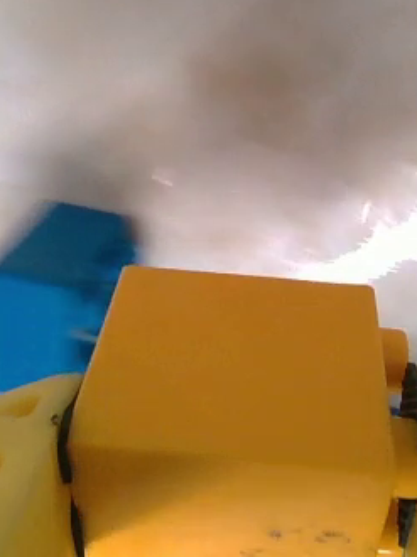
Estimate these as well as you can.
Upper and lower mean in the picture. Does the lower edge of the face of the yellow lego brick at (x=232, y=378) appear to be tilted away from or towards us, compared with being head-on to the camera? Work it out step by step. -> Normal (right, down, forward): (-0.01, -0.70, -0.71)
Result: Towards
